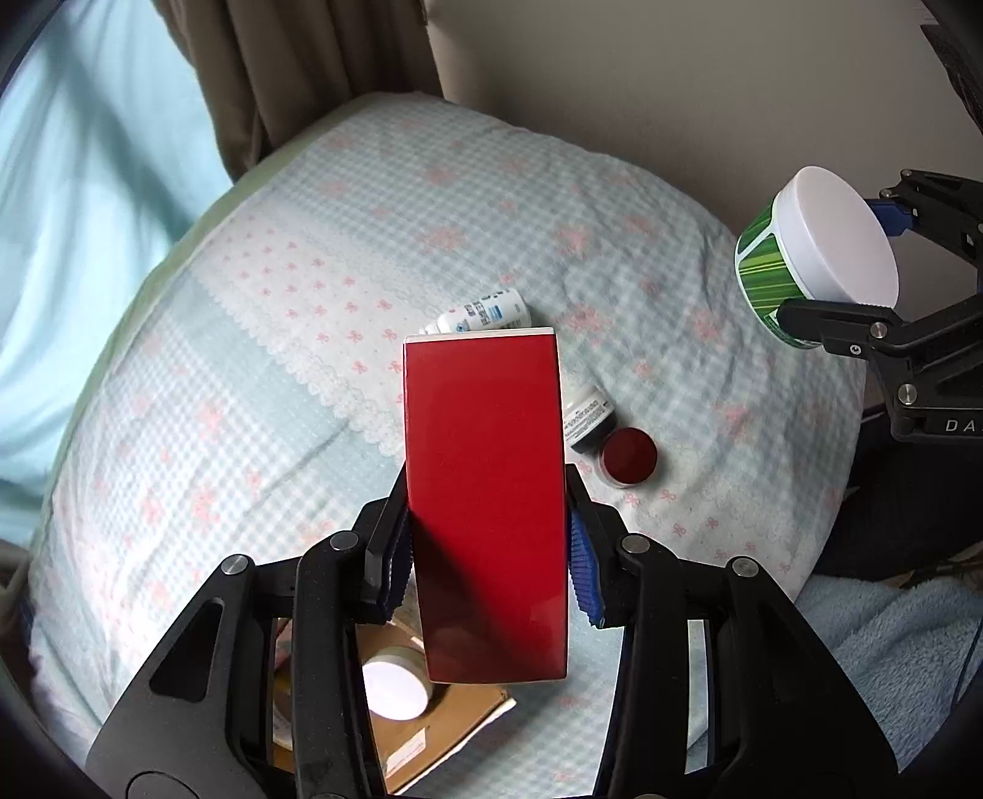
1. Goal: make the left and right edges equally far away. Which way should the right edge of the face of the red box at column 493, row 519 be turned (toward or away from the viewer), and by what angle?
0°
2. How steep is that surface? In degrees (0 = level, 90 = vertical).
13°
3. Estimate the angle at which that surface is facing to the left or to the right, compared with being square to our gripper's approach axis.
to the left by 1°
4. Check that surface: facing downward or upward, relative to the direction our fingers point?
upward
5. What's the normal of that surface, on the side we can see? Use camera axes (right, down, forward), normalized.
x=0.00, y=-0.05, z=-1.00
